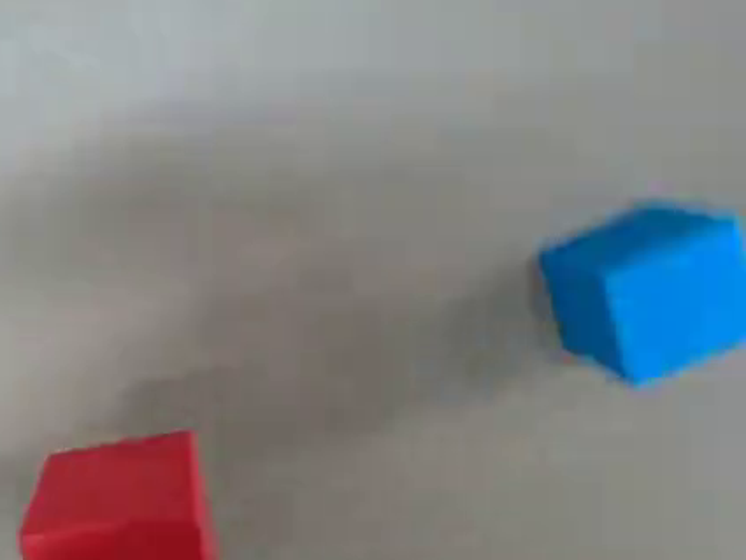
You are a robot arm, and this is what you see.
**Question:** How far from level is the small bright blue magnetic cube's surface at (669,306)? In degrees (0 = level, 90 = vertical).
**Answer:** 2 degrees

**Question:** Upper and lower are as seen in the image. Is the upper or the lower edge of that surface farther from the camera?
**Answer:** Lower

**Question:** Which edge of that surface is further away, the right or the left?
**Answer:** Right

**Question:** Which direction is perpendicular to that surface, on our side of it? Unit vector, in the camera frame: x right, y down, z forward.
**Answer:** x=0.25, y=0.24, z=-0.94

